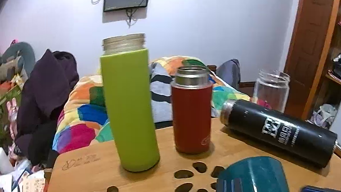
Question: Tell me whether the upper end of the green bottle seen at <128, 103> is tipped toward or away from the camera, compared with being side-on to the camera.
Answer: toward the camera

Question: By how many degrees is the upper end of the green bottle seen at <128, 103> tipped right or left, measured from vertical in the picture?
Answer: 7° left

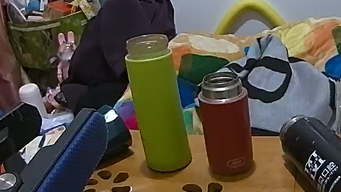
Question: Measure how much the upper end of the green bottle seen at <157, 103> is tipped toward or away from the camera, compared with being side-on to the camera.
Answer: 23° toward the camera

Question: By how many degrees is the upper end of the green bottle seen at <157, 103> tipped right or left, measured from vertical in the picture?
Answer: 12° left

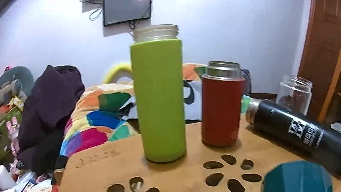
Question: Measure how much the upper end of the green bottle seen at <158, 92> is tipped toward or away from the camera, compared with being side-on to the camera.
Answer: 17° toward the camera

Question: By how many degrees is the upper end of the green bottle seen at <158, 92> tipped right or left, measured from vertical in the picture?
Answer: 5° left

